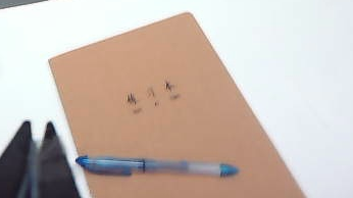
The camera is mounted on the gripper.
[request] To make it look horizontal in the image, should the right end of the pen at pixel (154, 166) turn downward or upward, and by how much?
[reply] Turn it 2° up
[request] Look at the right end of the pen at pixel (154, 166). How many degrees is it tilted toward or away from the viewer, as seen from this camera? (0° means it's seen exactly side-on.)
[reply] 4° away
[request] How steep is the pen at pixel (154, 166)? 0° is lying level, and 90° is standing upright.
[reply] 3°
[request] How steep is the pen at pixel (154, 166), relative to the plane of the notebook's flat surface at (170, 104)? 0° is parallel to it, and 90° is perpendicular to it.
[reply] 3°
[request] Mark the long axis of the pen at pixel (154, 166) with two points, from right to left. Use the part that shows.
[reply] (238, 169) and (75, 164)
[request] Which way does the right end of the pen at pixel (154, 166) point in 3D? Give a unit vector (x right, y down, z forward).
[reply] (0.99, -0.01, 0.12)
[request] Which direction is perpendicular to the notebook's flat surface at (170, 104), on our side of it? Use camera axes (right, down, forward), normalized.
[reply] (0.06, -0.43, -0.90)
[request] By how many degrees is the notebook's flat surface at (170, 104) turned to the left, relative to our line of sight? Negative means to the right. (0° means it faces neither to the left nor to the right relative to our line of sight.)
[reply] -3
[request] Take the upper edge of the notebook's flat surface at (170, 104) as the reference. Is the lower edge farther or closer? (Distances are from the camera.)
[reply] Closer
